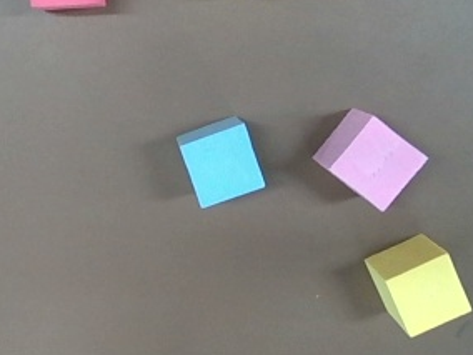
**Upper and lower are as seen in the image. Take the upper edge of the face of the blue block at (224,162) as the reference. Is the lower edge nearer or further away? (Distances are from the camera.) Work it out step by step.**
Normal (right, down, forward): (0.14, 0.18, -0.97)
Result: Further away

